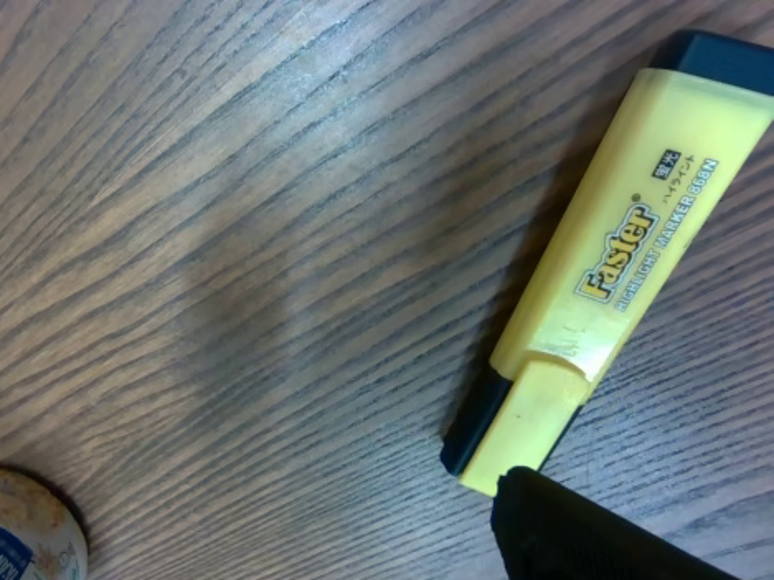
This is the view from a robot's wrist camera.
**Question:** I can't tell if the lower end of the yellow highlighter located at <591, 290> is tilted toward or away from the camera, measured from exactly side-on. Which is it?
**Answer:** away

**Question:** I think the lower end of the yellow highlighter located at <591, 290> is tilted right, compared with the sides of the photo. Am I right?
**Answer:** no

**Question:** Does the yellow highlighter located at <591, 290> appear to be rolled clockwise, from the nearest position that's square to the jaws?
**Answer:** yes

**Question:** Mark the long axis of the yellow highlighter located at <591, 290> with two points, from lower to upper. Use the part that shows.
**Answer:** <474, 490> and <740, 37>

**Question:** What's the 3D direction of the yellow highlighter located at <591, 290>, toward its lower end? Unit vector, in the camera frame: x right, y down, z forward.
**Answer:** x=-0.36, y=0.89, z=0.29

